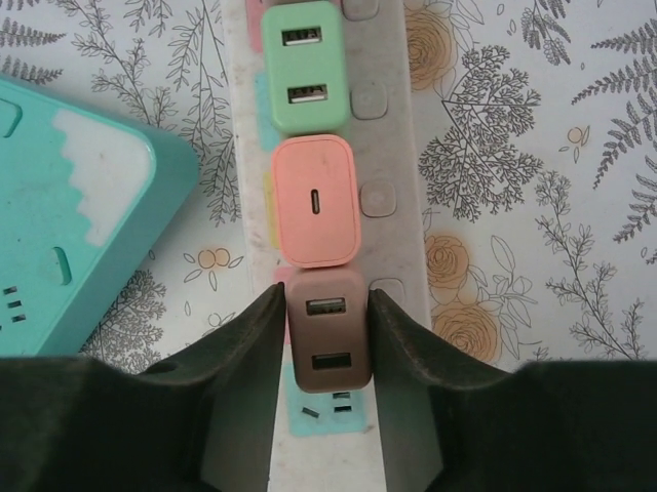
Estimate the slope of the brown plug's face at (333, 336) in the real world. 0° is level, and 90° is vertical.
1°.
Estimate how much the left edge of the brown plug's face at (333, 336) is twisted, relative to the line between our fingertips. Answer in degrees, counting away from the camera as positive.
1
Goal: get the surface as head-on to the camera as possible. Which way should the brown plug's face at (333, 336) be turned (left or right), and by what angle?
Turn it 1° right.
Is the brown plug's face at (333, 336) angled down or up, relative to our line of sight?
Down.
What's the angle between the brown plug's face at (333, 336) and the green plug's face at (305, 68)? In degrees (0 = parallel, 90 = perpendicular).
1°.
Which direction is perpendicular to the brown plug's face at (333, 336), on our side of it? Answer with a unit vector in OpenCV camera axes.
x=-0.02, y=0.07, z=-1.00
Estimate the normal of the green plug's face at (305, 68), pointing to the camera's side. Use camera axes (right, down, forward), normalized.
x=0.00, y=0.06, z=-1.00
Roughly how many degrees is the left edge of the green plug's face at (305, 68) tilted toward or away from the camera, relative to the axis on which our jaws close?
0°.
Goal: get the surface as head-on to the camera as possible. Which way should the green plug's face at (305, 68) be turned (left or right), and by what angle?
Turn it 3° right.
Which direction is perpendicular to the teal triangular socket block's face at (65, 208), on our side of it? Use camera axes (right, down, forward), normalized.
x=-0.21, y=0.11, z=-0.97
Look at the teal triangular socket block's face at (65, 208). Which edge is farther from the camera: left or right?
Left.
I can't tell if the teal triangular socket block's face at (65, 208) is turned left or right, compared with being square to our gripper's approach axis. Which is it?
Left.
